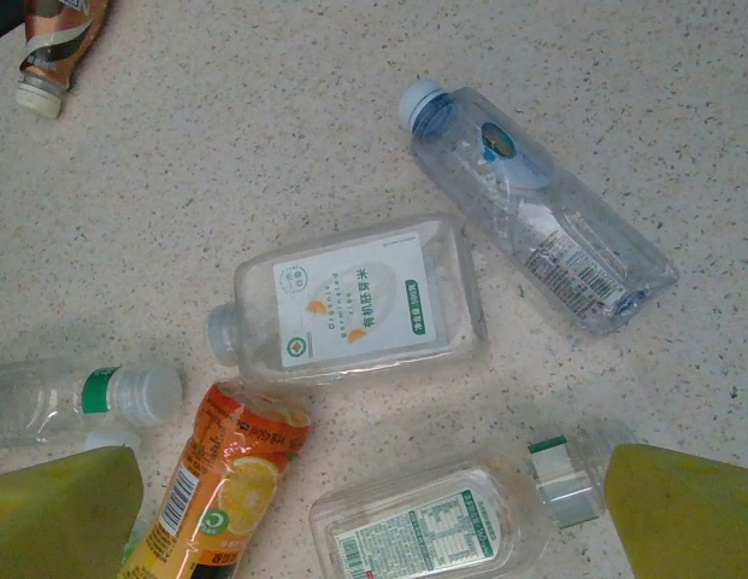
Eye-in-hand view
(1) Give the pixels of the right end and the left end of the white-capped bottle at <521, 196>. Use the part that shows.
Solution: <636, 312> and <410, 87>
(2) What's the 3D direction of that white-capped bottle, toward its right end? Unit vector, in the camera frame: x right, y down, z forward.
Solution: (0.55, 0.74, -0.39)
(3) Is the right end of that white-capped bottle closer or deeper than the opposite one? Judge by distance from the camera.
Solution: closer
